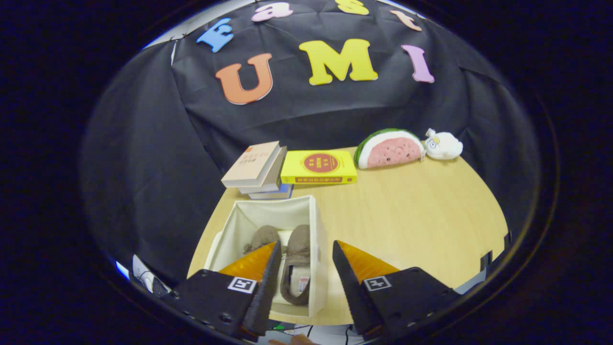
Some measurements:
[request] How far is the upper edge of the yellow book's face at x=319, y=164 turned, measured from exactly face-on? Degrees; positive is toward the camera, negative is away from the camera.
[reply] -52
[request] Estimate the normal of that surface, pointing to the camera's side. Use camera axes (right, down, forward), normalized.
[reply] [-0.02, -0.75, -0.66]
